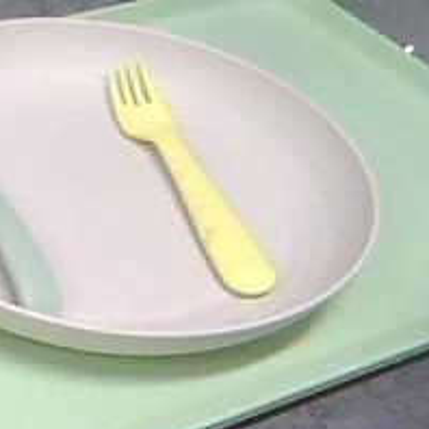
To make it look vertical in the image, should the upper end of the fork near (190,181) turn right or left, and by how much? Turn it 32° right.
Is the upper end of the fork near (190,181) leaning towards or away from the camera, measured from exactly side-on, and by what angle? 47° away from the camera.
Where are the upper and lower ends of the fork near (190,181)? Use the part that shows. (117,67) and (262,294)
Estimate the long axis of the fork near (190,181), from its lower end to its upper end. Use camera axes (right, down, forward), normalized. x=-0.39, y=-0.60, z=0.70
